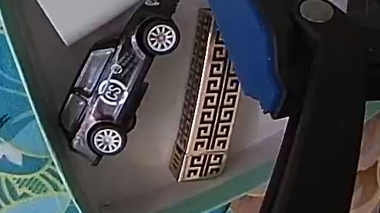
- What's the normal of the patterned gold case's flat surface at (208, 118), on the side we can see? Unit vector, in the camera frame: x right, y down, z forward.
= (0.33, 0.36, -0.87)
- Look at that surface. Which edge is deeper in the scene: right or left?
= The right edge
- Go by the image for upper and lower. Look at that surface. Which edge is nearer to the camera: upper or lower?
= The upper edge
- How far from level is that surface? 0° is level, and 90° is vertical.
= 3 degrees
